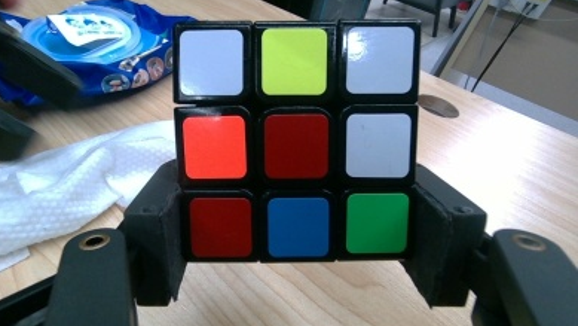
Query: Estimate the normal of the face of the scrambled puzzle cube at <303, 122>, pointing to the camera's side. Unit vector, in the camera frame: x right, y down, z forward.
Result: (0.07, 0.12, -0.99)
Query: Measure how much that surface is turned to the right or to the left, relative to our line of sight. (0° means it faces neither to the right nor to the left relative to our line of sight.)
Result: to the right by 6 degrees
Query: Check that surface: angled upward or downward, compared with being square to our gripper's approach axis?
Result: upward
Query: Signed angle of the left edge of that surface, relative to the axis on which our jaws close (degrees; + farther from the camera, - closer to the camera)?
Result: 1
